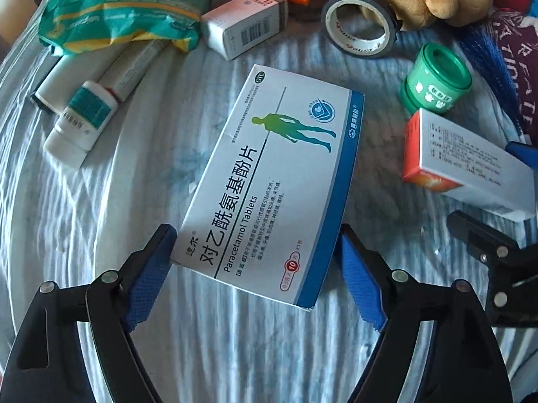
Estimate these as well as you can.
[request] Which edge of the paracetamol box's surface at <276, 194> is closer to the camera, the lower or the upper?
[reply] lower
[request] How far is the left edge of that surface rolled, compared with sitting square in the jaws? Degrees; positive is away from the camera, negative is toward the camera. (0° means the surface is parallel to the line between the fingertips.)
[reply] 4
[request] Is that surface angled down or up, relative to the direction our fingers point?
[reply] up
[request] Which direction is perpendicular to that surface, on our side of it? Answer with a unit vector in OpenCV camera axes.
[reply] (0.01, -0.19, -0.98)
